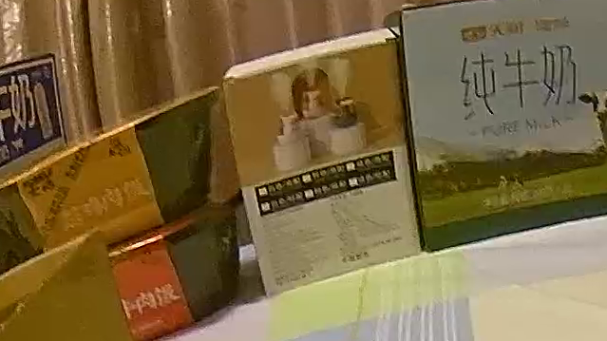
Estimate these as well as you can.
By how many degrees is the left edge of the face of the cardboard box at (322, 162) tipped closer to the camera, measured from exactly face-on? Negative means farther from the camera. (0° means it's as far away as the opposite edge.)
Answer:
0
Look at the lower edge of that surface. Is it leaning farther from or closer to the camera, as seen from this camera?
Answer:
farther from the camera
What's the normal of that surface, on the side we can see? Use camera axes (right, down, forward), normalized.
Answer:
[-0.02, 0.16, -0.99]
